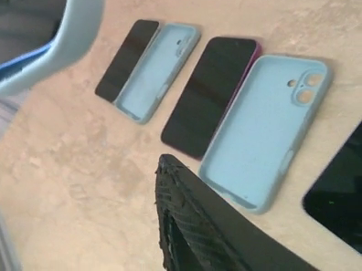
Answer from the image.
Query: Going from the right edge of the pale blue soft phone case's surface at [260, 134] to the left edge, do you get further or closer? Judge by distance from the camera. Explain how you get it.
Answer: Normal (right, down, forward): (-0.57, -0.39, -0.72)
Result: further
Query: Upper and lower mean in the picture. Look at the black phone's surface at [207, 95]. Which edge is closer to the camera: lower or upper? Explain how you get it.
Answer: Normal (right, down, forward): (-0.60, -0.38, -0.70)
Result: the lower edge
